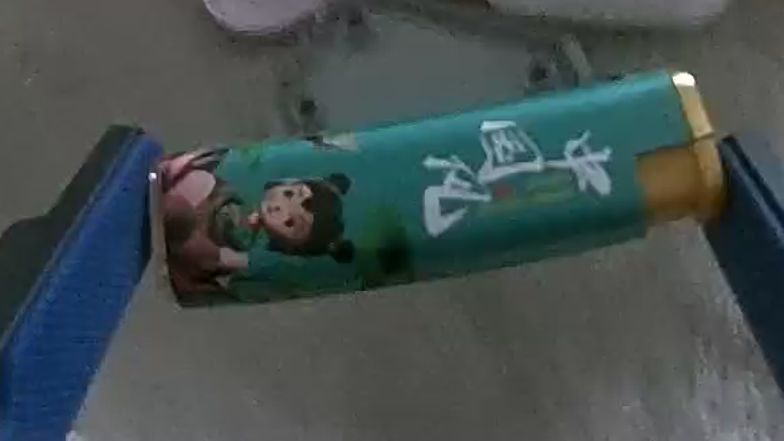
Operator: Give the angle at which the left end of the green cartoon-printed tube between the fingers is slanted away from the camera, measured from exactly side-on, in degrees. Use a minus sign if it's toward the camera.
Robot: 0
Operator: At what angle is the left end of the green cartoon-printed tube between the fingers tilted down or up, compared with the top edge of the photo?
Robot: down by 10°
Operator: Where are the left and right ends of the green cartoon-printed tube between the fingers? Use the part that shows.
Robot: (158, 237) and (715, 139)
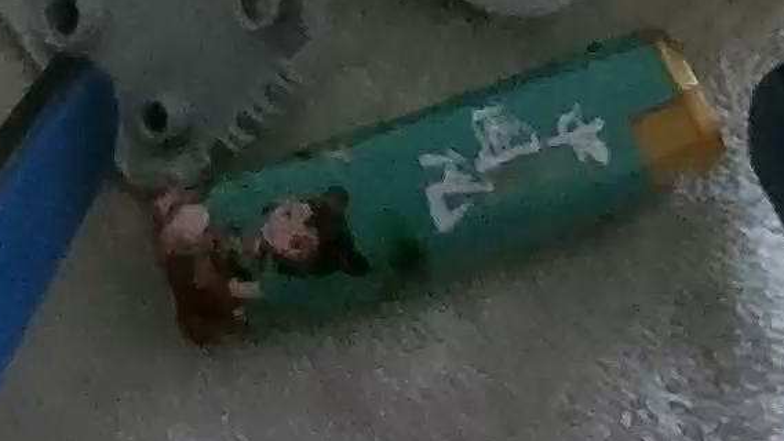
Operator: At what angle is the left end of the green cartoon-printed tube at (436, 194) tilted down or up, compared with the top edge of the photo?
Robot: down by 20°
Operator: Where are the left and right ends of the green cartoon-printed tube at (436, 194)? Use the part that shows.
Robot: (163, 279) and (700, 84)
